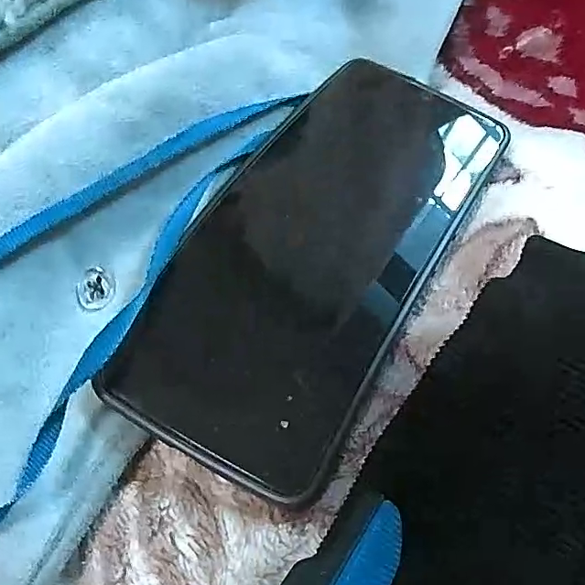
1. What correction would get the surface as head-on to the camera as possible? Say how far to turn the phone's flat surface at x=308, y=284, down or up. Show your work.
Normal (right, down, forward): (-0.03, -0.50, -0.86)
Result: Turn it 31° down
